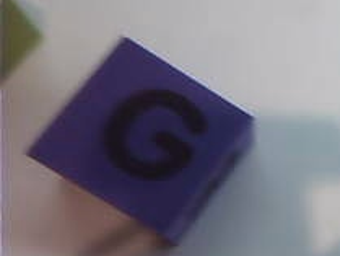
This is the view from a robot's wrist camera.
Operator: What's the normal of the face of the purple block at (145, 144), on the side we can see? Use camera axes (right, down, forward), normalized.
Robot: x=-0.09, y=-0.20, z=-0.98
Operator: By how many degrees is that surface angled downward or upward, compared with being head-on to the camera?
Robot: 10° up
